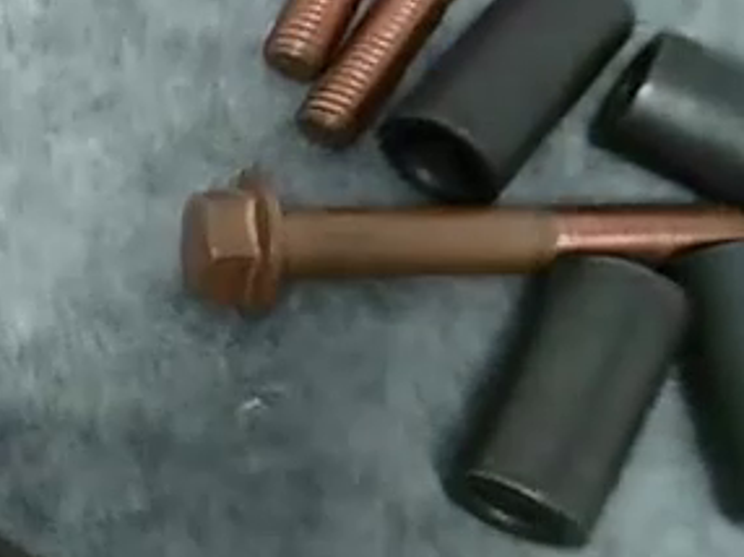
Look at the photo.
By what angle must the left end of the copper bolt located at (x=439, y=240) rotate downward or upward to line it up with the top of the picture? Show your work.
Ends: left (x=182, y=251); right (x=743, y=227)
Result: turn it up by 2 deg
